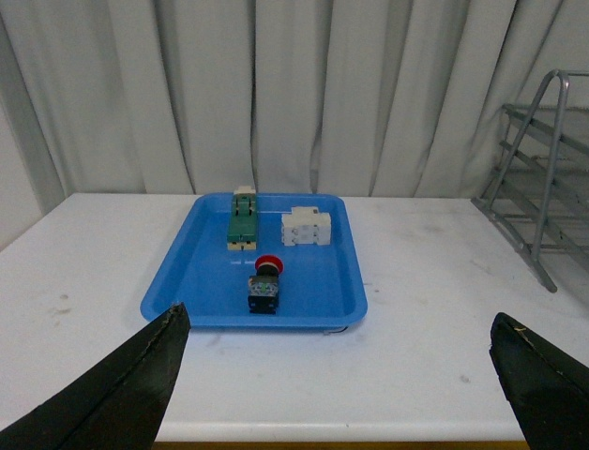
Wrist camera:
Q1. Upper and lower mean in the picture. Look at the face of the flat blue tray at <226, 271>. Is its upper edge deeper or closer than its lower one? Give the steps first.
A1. Normal (right, down, forward): (0.02, -0.86, -0.51)
Result: deeper

